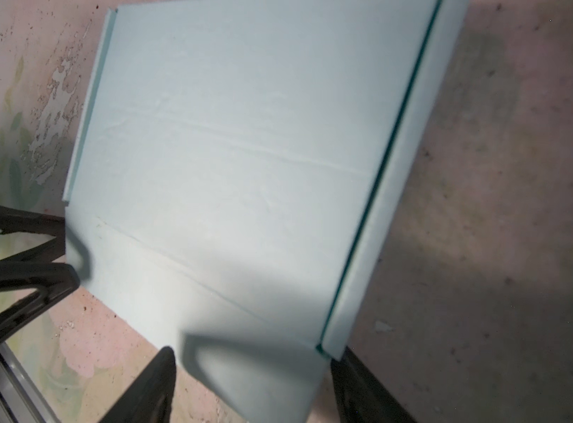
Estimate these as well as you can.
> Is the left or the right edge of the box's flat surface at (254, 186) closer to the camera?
Right.
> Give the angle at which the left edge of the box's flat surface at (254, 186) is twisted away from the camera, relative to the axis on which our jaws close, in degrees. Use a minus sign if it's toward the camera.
27
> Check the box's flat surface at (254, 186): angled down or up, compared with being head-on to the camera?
Up.
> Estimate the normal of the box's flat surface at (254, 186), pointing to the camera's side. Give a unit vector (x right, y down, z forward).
x=-0.30, y=-0.07, z=-0.95
